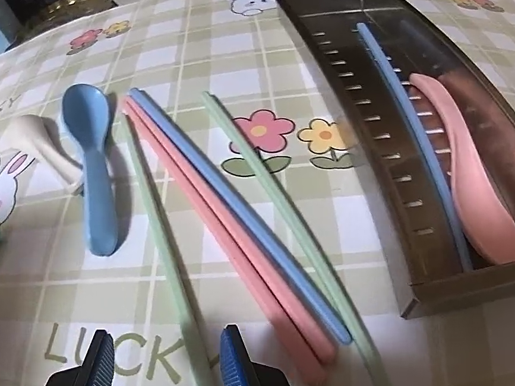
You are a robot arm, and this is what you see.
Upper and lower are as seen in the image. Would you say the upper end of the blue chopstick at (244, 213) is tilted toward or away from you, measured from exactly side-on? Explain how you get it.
Ends: upper (131, 89); lower (348, 345)
Axis, lower to upper (right, down, forward): x=-0.57, y=-0.61, z=0.55
Result: Away from me

